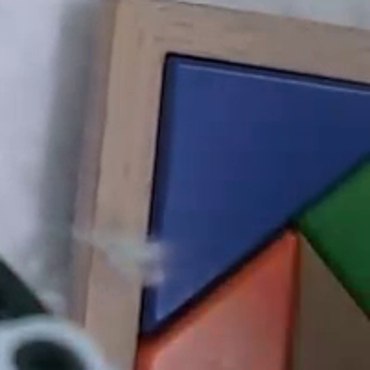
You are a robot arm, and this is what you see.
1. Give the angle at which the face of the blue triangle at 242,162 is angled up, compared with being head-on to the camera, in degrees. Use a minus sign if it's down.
-9
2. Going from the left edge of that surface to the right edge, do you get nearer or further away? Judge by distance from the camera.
Further away.
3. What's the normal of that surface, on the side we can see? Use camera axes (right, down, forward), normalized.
(0.43, 0.17, -0.89)
